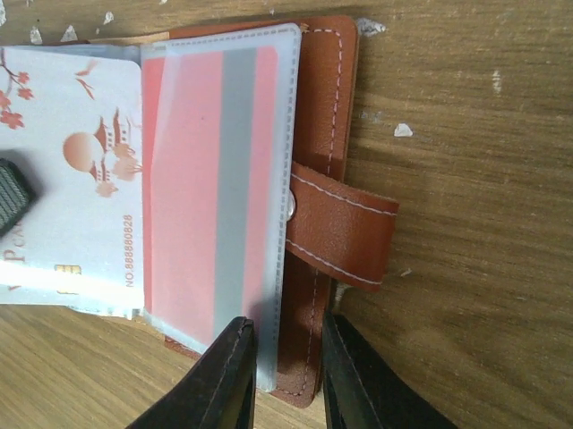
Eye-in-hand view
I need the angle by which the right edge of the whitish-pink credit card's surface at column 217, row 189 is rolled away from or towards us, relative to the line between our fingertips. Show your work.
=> Normal (right, down, forward): [-0.54, 0.14, -0.83]
Line between the fingertips: [1.00, -0.01, -0.01]
Result: 32 deg towards
